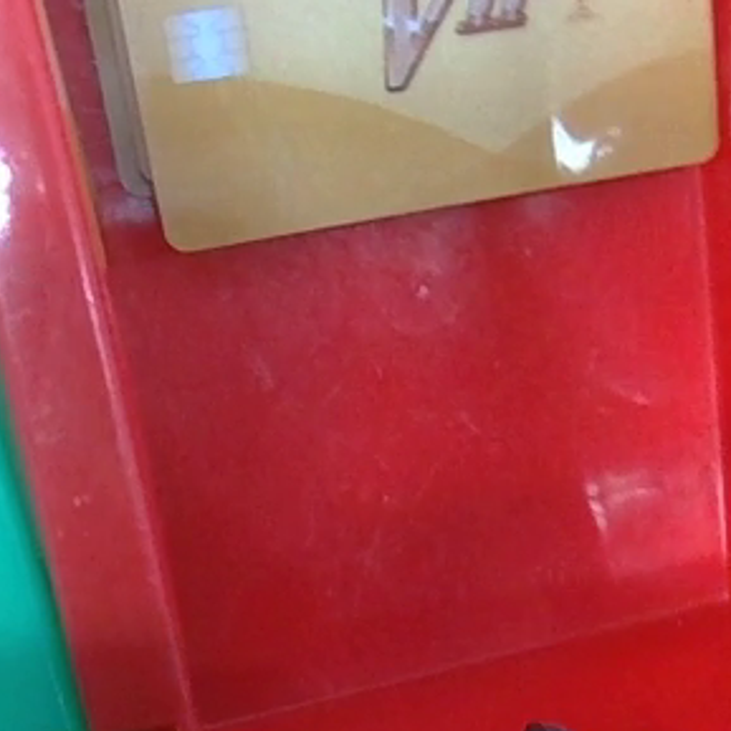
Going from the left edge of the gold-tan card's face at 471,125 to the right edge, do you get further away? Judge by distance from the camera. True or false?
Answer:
True
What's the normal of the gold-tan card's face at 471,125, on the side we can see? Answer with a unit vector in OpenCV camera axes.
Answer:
[0.32, 0.12, -0.94]
